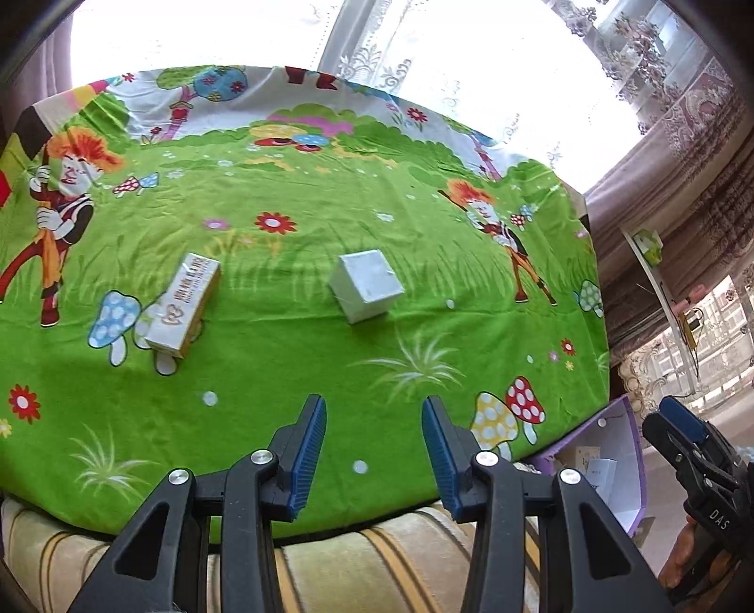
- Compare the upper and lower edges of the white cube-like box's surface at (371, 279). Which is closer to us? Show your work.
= Normal (right, down, forward): [0.40, -0.48, -0.78]
Result: lower
